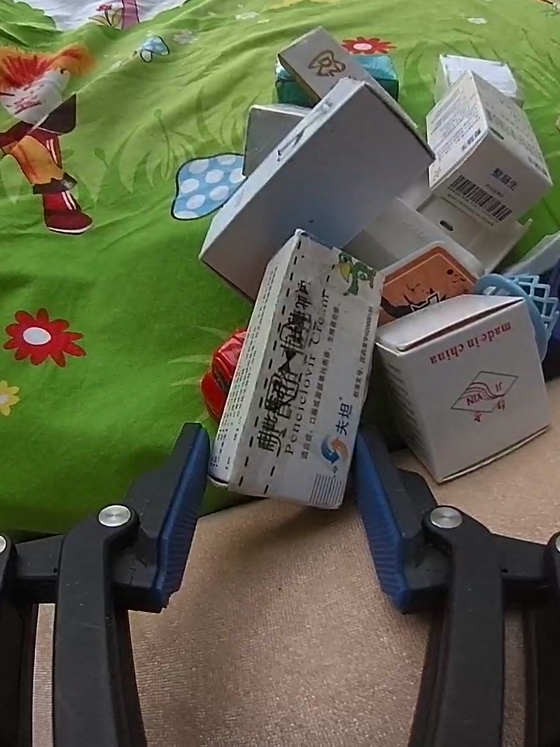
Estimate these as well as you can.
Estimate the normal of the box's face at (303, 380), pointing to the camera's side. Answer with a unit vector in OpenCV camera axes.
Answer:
[0.34, -0.13, -0.93]
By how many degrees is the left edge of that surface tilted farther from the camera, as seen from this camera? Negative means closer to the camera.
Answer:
-23
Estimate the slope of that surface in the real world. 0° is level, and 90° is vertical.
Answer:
28°.
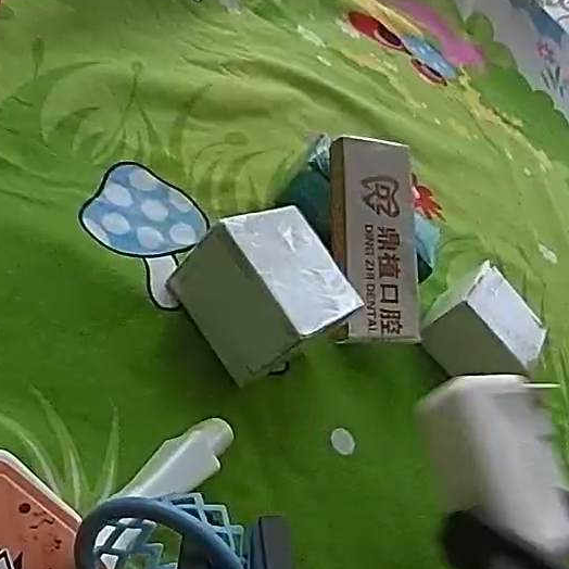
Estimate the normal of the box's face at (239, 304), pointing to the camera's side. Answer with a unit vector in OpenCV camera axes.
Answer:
[-0.54, 0.23, -0.81]
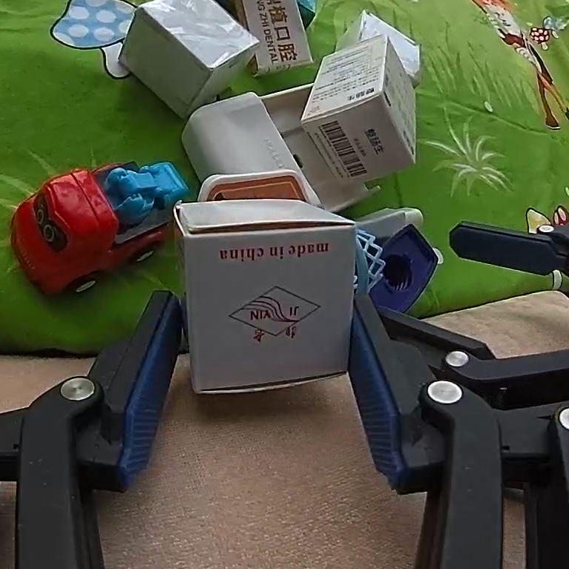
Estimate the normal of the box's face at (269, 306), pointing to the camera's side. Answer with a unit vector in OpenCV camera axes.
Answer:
[0.22, 0.26, -0.94]
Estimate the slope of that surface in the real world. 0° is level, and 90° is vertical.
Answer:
35°.
